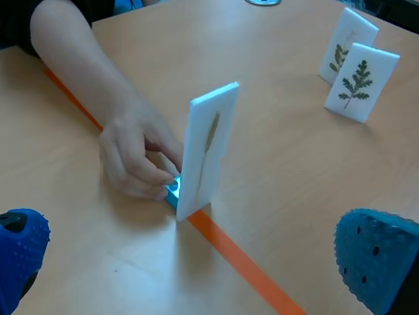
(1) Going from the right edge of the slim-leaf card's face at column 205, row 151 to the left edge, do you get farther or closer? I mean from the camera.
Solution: closer
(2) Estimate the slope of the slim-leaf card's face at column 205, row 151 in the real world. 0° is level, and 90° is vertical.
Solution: 86°
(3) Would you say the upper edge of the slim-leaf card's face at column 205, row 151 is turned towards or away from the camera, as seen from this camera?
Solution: towards the camera
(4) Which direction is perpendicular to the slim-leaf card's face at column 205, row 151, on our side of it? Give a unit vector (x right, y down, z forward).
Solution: x=0.68, y=0.53, z=-0.51
